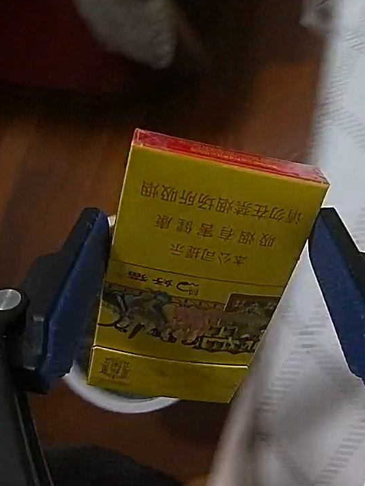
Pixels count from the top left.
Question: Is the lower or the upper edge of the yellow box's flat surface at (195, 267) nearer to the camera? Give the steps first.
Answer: Normal (right, down, forward): [0.02, 0.50, -0.87]
Result: The upper edge

